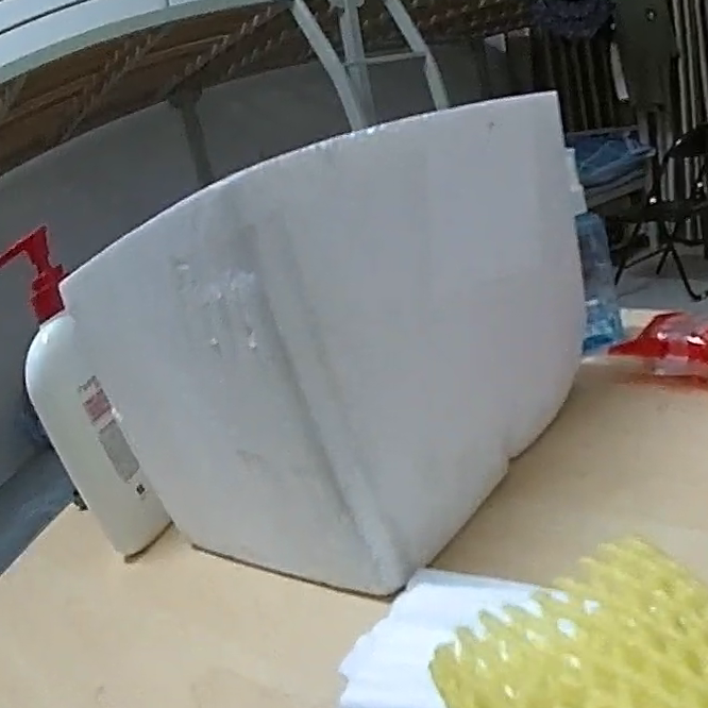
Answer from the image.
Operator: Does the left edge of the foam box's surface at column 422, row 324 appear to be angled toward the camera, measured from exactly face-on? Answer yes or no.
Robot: yes
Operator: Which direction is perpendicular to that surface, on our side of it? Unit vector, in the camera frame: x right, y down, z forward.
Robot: [0.68, 0.00, -0.74]
